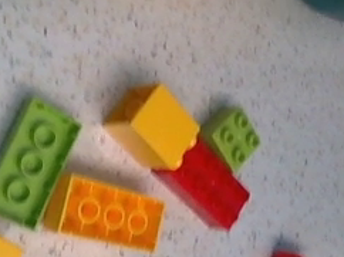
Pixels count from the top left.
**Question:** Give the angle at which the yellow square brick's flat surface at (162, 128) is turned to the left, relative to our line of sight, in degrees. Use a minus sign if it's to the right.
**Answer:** -35

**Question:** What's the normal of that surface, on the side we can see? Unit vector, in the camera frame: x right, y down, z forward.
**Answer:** [0.58, 0.00, -0.81]

